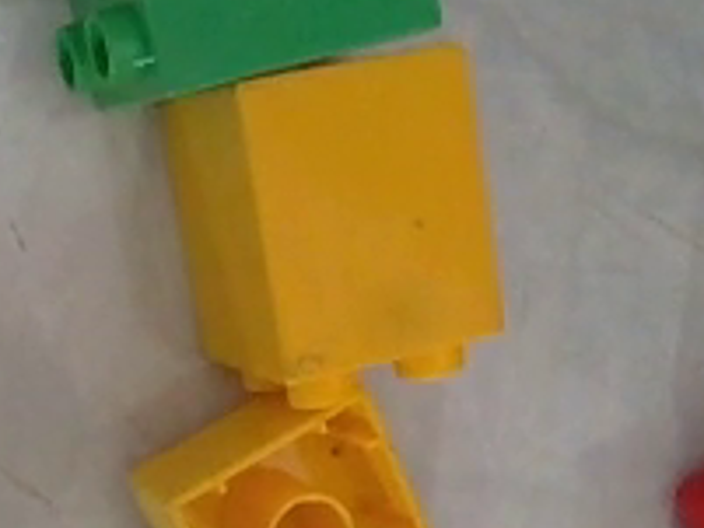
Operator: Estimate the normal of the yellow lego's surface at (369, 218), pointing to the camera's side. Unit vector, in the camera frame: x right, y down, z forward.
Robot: x=0.42, y=0.04, z=-0.91
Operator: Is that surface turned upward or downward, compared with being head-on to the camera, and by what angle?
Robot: downward by 1°
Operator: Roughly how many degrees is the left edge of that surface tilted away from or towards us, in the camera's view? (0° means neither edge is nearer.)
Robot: towards us by 26°
